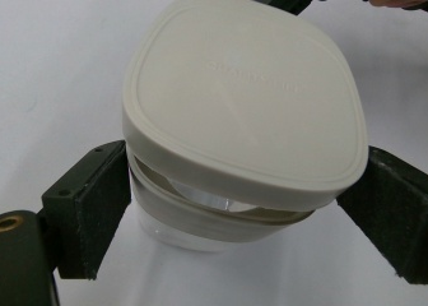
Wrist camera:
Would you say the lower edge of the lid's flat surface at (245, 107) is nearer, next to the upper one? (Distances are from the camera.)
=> yes
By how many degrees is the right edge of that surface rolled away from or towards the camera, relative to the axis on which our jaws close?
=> 11 degrees away
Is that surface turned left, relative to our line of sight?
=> no
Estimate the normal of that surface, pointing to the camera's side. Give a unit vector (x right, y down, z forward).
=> (0.22, -0.46, -0.86)
